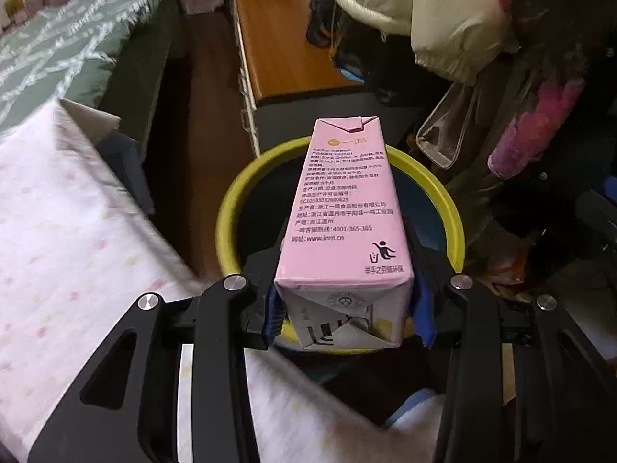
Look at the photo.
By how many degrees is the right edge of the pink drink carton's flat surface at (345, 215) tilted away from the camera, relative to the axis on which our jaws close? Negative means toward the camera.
-4
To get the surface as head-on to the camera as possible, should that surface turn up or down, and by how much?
Turn it down by 51°
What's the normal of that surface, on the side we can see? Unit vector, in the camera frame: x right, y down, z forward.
[-0.12, -0.74, -0.66]
